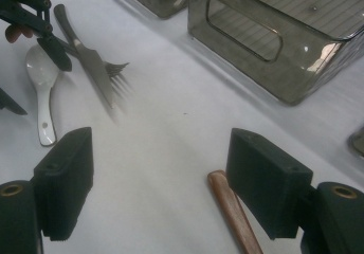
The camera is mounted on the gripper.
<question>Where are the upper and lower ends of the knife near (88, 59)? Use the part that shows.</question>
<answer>(53, 7) and (118, 104)</answer>
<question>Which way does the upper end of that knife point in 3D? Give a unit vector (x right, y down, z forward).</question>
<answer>[-0.57, -0.69, 0.45]</answer>
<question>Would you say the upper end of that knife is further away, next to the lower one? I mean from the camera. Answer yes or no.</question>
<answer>yes</answer>
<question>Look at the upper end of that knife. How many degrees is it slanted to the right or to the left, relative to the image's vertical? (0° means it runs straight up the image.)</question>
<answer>34 degrees left</answer>
